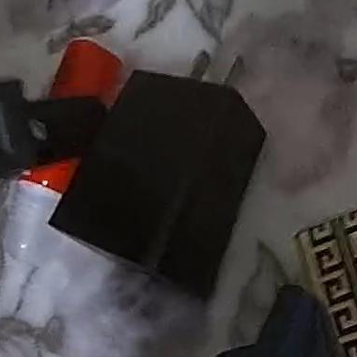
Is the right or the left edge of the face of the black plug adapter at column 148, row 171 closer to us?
the right edge
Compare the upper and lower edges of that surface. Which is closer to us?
the lower edge
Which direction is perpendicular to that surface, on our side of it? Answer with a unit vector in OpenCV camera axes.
(-0.45, -0.43, -0.78)
